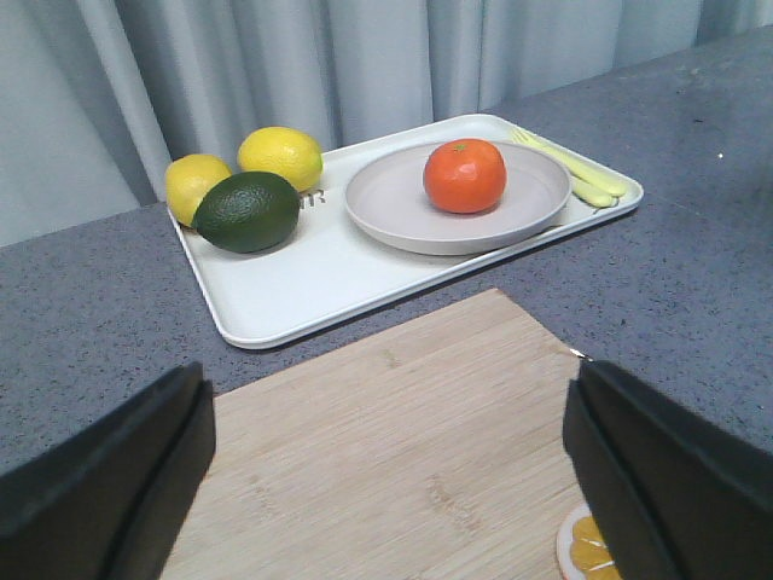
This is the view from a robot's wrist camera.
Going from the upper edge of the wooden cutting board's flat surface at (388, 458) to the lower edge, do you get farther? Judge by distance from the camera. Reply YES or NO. NO
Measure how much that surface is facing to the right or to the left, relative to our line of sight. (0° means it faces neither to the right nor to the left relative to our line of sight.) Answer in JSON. {"direction": "left", "degrees": 5}
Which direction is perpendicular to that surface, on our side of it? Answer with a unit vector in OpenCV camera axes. [-0.08, -0.81, -0.59]
